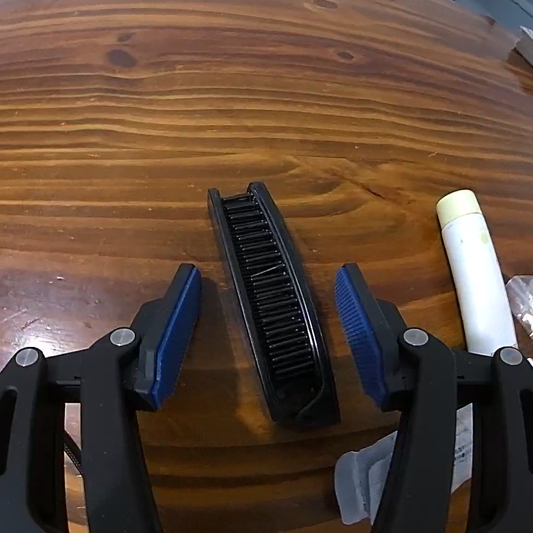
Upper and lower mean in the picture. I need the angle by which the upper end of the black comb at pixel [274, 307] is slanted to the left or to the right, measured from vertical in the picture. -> left by 18 degrees
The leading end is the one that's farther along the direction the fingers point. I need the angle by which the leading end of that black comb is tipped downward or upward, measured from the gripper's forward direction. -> up by 43 degrees
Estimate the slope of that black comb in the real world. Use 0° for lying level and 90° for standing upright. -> 2 degrees
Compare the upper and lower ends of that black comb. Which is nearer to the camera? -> lower
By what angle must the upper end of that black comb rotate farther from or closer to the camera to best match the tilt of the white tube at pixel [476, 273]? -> turn it closer to the camera by 1 degree
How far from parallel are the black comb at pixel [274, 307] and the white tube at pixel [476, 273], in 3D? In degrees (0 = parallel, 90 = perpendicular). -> 12 degrees
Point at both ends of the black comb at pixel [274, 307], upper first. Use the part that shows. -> [235, 182] and [317, 429]
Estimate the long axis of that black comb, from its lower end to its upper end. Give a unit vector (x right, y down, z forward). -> (-0.30, -0.91, 0.29)
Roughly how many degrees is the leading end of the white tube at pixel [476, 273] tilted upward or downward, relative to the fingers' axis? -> up by 45 degrees
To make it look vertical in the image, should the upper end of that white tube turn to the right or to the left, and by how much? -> turn it right by 14 degrees
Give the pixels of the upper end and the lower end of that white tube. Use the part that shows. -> [451, 192] and [493, 354]
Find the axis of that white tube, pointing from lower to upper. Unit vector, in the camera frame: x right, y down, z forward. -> (-0.10, -0.96, 0.27)
